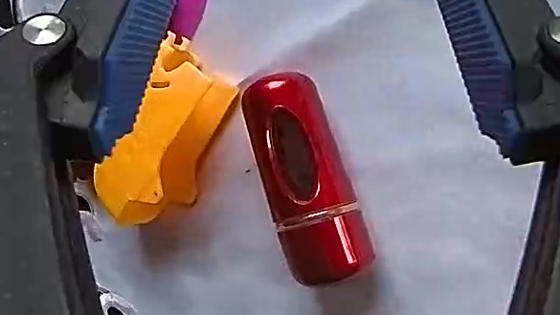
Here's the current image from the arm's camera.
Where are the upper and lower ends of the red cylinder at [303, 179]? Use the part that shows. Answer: [276, 73] and [333, 283]
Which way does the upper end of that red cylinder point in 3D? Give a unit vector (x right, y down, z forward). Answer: (-0.22, -0.97, 0.10)
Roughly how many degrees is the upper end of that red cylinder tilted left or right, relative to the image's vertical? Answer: left by 15°
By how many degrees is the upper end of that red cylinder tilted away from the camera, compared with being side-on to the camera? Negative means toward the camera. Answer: 3
